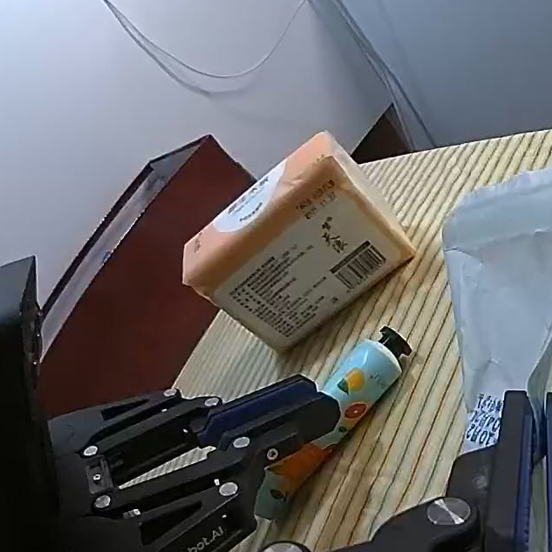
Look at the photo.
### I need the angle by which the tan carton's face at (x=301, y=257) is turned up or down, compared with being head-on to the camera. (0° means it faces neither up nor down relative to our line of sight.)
Down by 35 deg

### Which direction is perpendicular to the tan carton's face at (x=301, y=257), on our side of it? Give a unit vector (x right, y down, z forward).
[0.09, 0.59, -0.80]

